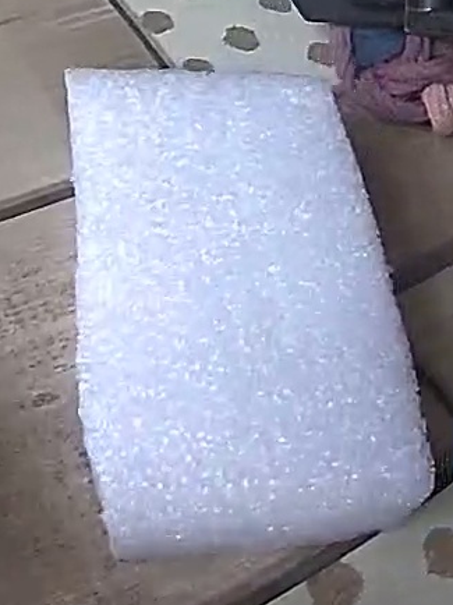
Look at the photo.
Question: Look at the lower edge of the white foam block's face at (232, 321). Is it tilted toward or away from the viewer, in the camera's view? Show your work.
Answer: Normal (right, down, forward): x=0.19, y=-0.54, z=-0.82
Result: Toward

